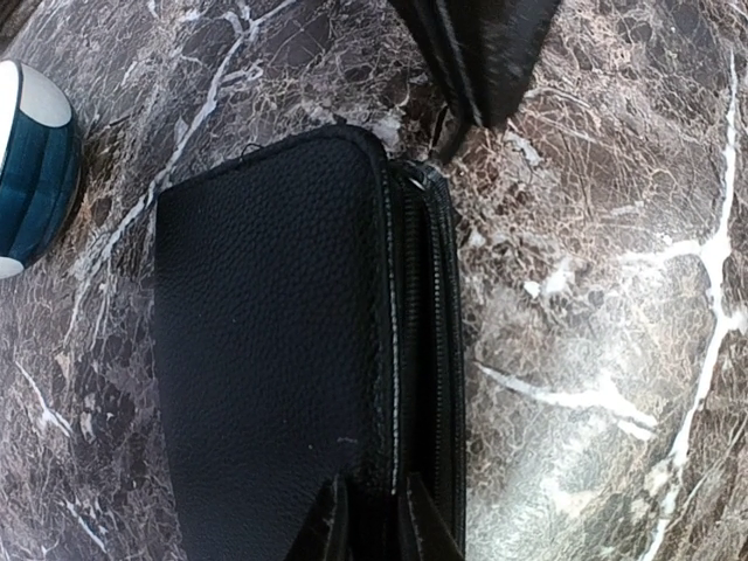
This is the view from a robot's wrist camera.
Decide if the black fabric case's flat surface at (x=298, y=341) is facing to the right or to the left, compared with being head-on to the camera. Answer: Left.
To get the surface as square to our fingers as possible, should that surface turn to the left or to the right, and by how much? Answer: Turn it 30° right.
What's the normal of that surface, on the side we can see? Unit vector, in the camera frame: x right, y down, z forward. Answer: [-0.45, -0.05, -0.89]
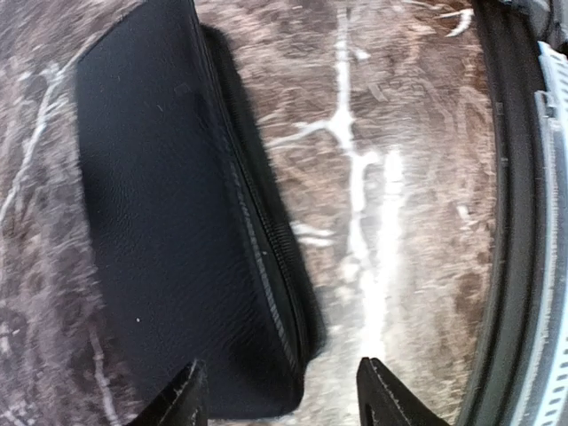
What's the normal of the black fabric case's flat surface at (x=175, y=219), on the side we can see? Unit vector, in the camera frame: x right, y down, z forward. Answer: [-0.17, -0.06, -0.98]
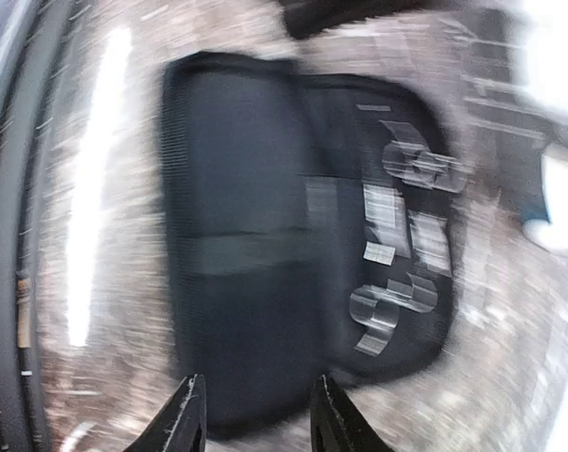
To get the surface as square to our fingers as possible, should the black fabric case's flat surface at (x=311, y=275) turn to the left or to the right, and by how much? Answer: Turn it 15° left.
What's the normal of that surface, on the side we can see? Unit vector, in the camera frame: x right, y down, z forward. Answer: [0.31, -0.02, -0.95]
